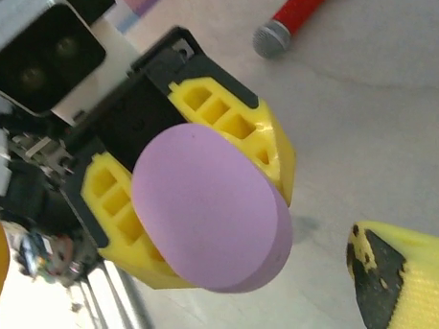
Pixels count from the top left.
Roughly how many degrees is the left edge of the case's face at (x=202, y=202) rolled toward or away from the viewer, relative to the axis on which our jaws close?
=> away from the viewer by 30 degrees
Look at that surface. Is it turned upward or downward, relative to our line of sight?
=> upward
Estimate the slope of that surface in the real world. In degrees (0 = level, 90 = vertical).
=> 2 degrees
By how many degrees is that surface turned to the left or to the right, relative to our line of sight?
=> to the left by 29 degrees
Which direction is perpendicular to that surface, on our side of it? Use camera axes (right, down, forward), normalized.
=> [-0.42, -0.36, -0.83]
